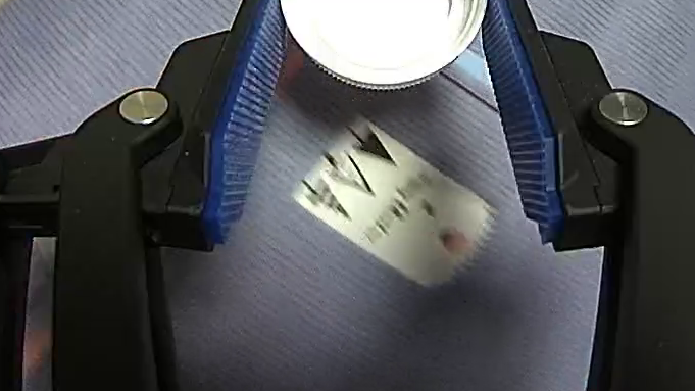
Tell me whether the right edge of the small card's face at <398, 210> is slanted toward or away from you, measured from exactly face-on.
Away from me
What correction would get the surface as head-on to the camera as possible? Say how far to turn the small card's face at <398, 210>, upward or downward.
Turn it 2° upward
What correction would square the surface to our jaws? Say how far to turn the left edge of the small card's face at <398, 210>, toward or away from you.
Turn it 11° away from me
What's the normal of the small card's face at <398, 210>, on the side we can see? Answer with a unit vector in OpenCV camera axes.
(0.13, 0.01, -0.99)
